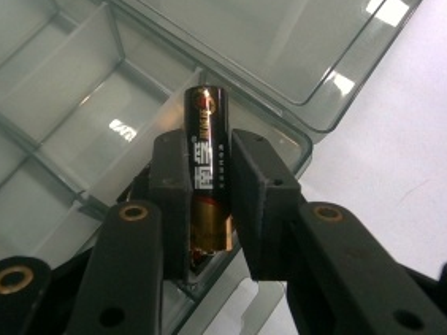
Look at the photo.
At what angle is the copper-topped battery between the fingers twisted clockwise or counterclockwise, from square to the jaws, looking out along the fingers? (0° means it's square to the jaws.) counterclockwise by 2°
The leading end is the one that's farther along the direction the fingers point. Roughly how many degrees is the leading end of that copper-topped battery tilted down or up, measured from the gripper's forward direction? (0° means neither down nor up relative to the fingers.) up by 67°
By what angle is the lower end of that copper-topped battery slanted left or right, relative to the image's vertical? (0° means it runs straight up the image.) right by 2°
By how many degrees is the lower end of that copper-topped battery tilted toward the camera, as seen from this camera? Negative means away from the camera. 1
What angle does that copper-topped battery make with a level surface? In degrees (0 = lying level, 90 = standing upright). 13°
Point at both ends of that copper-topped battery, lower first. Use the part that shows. [213, 253] and [206, 86]
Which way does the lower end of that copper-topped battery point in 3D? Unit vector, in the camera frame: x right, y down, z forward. x=0.04, y=1.00, z=-0.02
